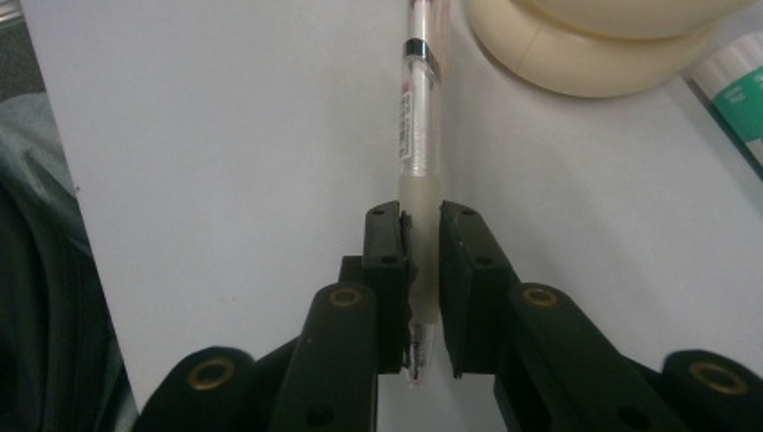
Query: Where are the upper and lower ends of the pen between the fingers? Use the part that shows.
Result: (418, 0) and (426, 386)
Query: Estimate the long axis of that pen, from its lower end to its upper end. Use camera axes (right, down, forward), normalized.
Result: x=-0.01, y=-0.99, z=0.12
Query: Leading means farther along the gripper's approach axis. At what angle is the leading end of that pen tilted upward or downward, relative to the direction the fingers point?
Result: 65° upward
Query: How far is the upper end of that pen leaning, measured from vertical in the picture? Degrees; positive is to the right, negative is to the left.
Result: -1
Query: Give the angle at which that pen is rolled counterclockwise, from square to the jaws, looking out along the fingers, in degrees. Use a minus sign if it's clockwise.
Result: 1
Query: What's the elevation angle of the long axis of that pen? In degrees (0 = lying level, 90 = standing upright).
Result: 11°
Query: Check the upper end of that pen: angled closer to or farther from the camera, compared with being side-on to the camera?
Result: farther from the camera
